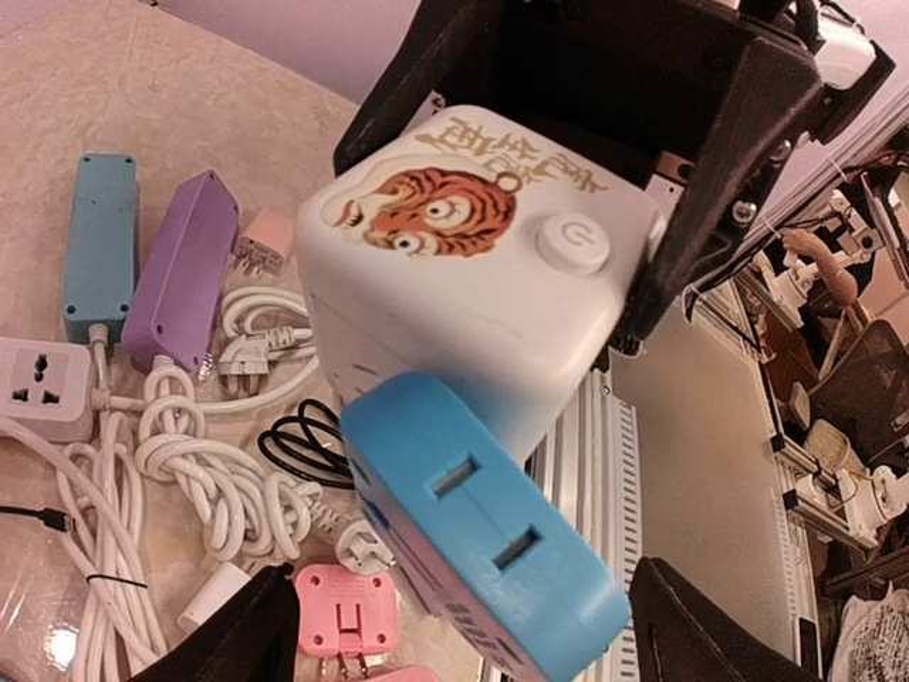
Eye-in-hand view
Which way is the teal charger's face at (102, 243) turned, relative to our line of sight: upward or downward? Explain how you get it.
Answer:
Normal (right, down, forward): [0.51, -0.53, -0.68]
Result: up
